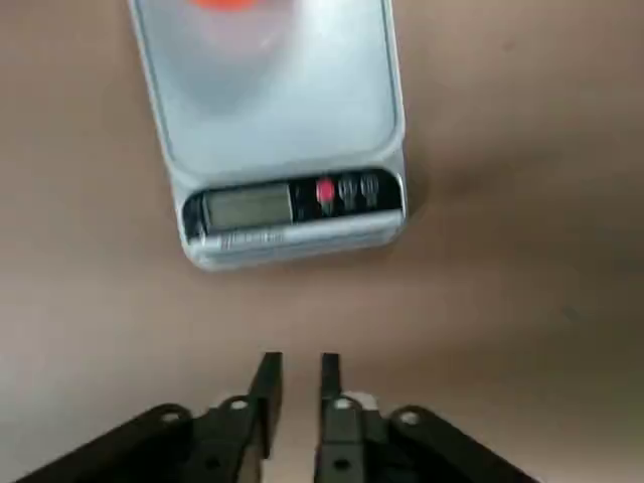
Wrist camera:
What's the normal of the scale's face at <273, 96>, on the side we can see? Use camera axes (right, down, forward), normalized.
(0.09, 0.16, -0.98)
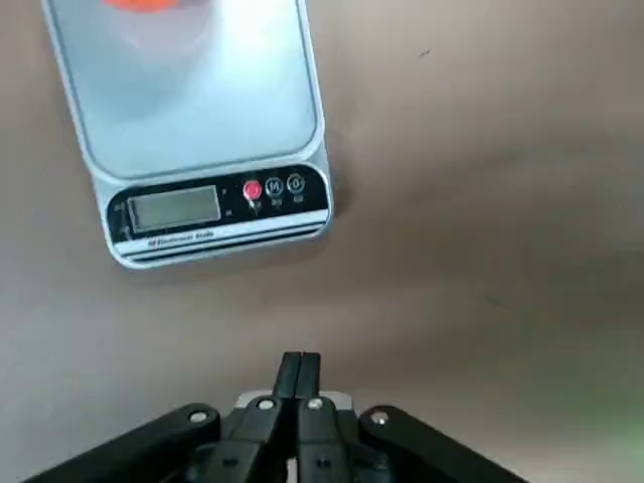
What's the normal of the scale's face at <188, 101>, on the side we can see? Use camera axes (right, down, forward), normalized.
(0.18, 0.11, -0.98)
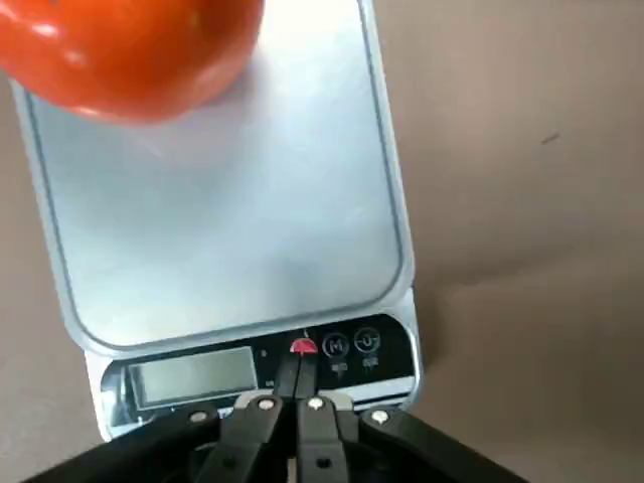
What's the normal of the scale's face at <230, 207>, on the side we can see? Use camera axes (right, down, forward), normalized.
(0.06, 0.03, -1.00)
